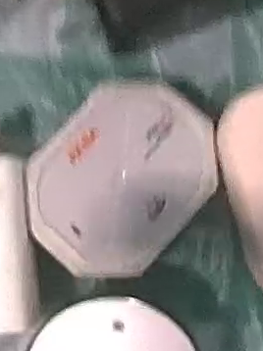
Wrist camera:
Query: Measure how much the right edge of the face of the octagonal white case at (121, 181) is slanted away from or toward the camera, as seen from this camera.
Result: 3° toward
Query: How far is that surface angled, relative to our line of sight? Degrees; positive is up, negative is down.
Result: 4
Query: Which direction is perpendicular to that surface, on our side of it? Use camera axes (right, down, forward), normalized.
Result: x=-0.03, y=-0.08, z=-1.00
